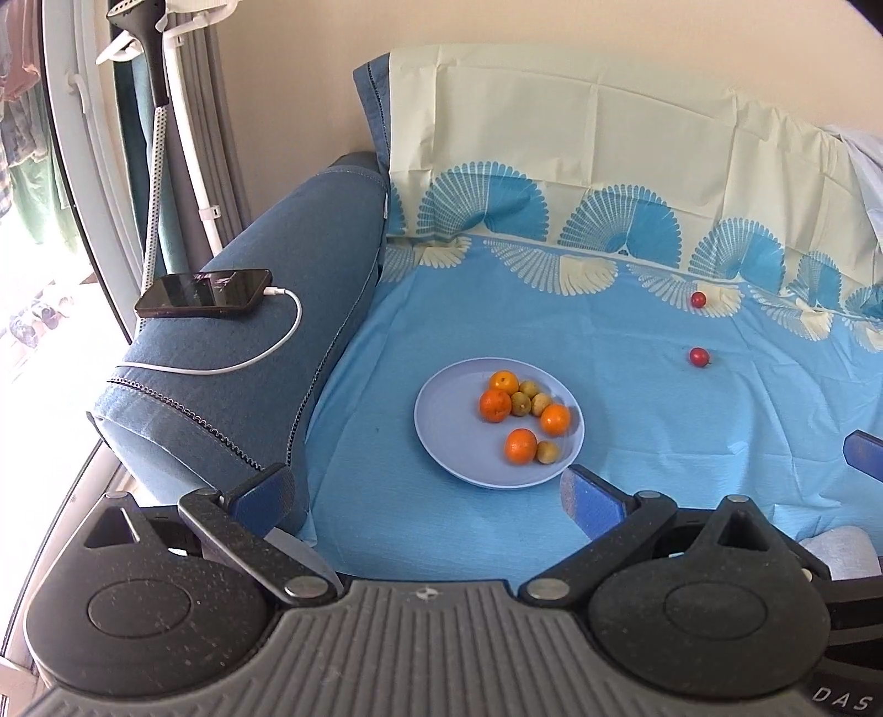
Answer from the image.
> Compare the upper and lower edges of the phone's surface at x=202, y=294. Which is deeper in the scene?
The upper edge
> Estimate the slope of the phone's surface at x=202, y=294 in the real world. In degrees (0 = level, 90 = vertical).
3 degrees
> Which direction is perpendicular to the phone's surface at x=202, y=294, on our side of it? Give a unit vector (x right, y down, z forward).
x=0.04, y=-0.73, z=-0.69
